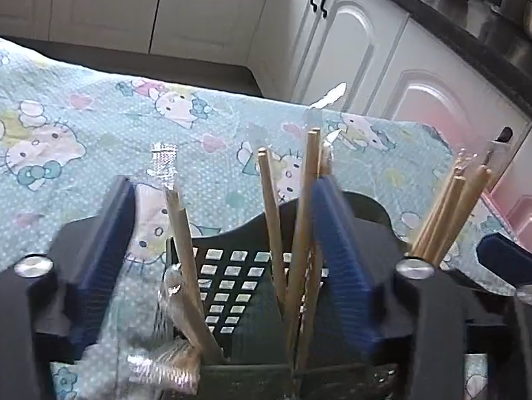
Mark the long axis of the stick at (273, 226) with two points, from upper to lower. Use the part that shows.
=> (263, 147) and (282, 304)
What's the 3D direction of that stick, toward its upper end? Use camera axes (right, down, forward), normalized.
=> [-0.11, -0.86, -0.49]
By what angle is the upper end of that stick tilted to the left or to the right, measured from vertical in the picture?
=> left by 7 degrees
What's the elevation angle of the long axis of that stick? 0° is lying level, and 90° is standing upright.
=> 63 degrees
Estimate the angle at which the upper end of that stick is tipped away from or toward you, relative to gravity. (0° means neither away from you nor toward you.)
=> away by 5 degrees
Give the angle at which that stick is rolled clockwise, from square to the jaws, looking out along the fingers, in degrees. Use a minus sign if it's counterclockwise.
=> -9
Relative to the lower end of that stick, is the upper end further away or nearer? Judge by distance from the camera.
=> nearer
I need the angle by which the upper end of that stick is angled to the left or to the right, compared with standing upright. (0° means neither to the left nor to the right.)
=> left by 27 degrees
